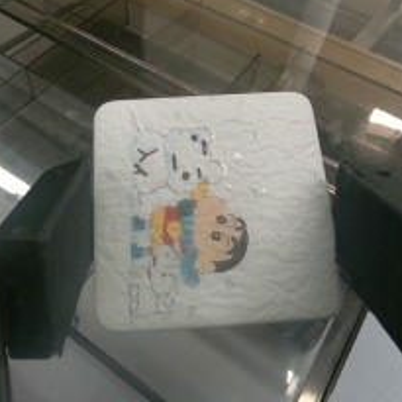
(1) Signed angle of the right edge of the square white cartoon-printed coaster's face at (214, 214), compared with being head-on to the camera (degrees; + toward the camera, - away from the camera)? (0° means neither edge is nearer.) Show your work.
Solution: Normal (right, down, forward): x=0.04, y=-0.25, z=-0.97
Result: -4
